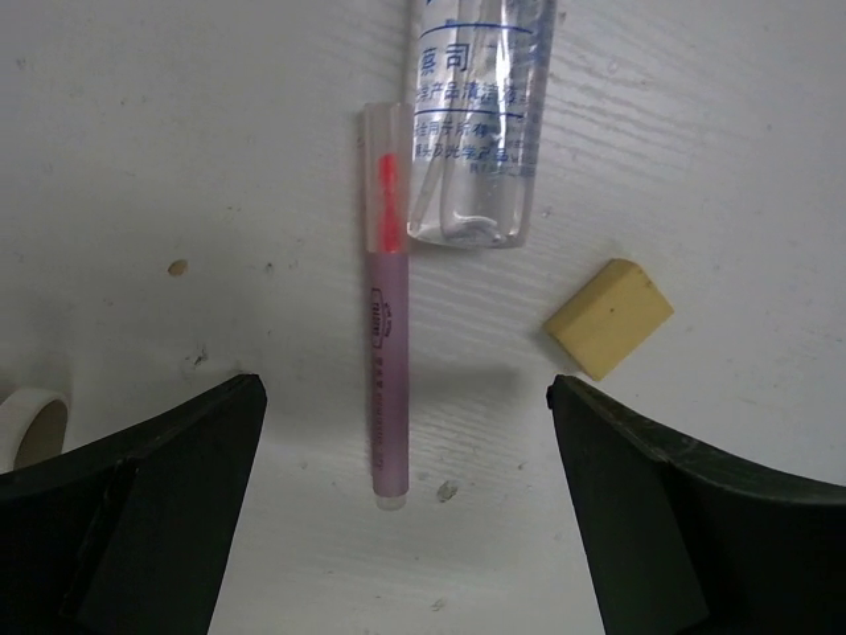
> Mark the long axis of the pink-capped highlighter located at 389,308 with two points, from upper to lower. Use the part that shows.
385,103 and 393,508
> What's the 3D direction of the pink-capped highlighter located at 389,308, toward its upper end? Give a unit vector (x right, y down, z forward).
(0.00, -0.96, -0.29)
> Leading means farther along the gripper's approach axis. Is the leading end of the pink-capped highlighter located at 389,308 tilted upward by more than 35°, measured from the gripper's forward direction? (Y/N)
Y
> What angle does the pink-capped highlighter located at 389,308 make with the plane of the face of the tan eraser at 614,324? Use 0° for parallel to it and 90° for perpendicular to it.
3°
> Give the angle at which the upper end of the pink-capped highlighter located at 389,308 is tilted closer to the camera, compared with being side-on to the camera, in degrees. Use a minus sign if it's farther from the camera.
19
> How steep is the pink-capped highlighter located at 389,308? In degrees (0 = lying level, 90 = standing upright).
3°
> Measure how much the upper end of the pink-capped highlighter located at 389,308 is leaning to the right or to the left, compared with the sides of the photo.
1° left
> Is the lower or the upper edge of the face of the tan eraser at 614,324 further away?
lower
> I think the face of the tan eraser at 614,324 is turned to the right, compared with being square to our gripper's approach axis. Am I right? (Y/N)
Y
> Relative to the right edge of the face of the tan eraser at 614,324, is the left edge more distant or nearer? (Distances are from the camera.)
nearer
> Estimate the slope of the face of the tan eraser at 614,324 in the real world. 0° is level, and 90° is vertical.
1°
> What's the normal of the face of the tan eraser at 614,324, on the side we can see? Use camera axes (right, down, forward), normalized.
(0.13, 0.24, -0.96)
